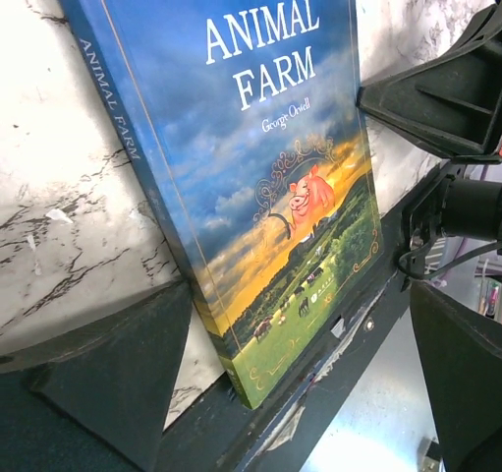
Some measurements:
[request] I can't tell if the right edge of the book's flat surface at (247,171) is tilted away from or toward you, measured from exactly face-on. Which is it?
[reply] away
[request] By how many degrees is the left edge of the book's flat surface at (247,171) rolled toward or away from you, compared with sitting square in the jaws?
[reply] 56 degrees toward
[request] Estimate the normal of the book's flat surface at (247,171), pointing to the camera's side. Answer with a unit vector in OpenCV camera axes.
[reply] x=0.73, y=0.18, z=-0.66
